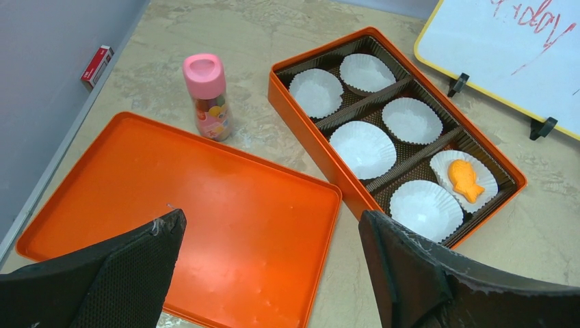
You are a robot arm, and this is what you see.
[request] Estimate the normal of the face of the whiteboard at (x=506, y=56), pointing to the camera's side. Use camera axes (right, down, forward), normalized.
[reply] (-0.35, 0.31, -0.88)
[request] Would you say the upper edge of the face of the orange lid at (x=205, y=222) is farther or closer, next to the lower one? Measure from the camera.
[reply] Farther.
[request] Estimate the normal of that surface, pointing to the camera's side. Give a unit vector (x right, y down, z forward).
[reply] (0.10, -0.44, -0.89)
